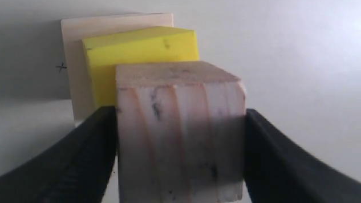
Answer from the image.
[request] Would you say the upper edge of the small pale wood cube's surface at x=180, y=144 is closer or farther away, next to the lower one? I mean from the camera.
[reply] closer
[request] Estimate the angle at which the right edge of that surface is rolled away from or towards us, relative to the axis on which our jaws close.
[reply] away by 11 degrees
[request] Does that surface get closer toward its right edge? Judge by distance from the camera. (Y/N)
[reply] N
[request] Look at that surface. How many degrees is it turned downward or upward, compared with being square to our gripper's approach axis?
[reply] up by 16 degrees
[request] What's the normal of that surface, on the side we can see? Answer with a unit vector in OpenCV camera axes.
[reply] x=0.20, y=0.24, z=-0.95
